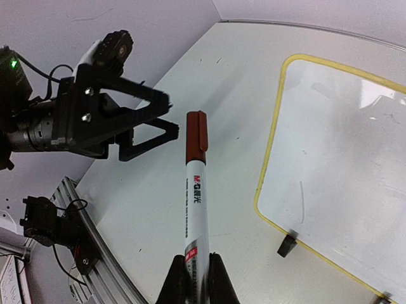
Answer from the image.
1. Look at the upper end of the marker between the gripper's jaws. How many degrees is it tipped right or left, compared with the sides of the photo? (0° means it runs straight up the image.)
Left by 1 degree.
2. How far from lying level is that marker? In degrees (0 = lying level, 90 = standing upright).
3 degrees.
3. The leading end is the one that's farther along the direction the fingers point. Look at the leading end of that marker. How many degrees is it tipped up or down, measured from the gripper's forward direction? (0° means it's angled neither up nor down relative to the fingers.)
Up by 28 degrees.
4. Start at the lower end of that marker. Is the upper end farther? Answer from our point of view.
Yep.
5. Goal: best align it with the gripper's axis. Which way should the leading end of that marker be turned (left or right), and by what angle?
Turn it right by 1 degree.
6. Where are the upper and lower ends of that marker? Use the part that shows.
(195, 111) and (198, 303)
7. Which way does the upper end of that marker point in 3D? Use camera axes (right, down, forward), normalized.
x=-0.03, y=-0.81, z=0.59
